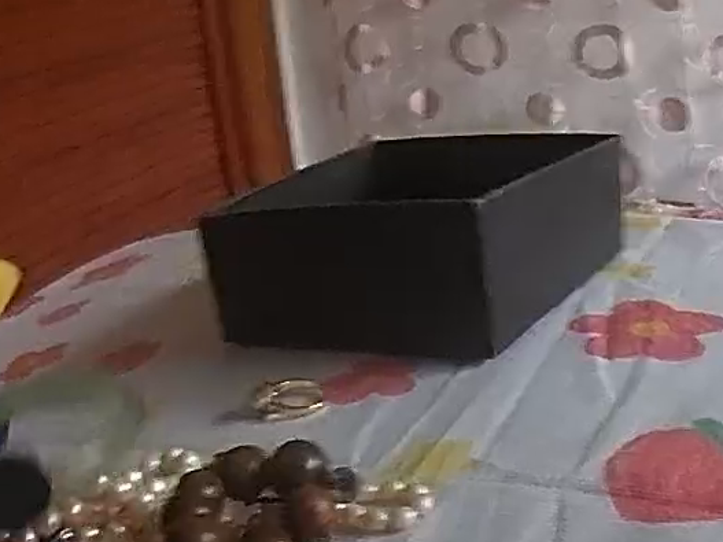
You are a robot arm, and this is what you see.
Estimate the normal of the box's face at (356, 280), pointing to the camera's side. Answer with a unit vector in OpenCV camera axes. (-0.58, 0.35, -0.74)
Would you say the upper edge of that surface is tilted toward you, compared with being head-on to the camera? Yes.
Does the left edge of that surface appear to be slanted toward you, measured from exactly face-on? No.
